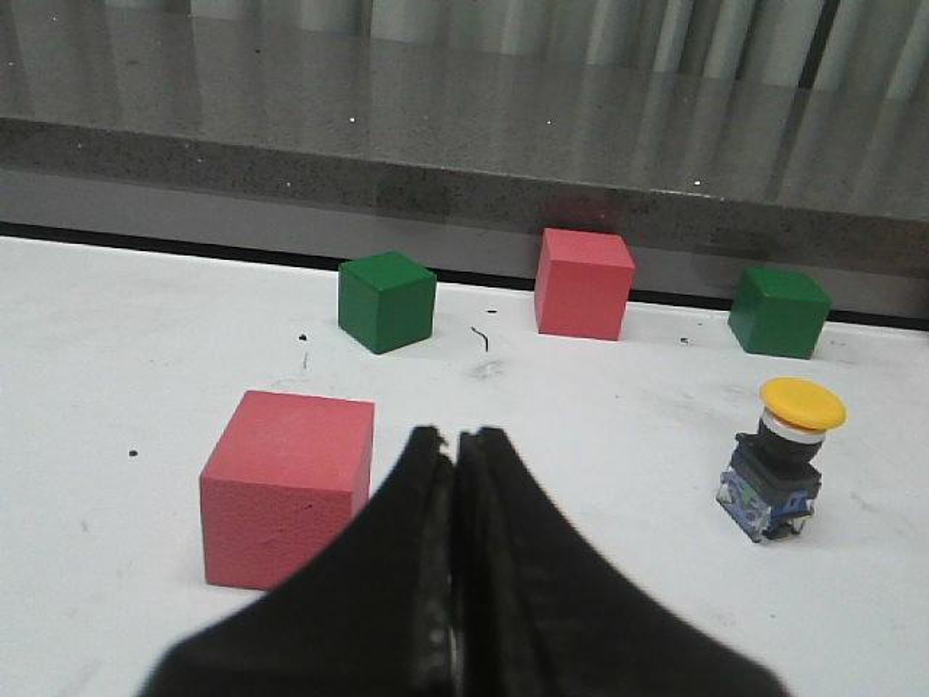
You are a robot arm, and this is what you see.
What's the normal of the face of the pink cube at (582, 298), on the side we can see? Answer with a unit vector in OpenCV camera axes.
(-0.05, 0.51, -0.86)

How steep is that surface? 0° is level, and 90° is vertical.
90°.

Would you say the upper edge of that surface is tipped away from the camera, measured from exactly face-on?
No.

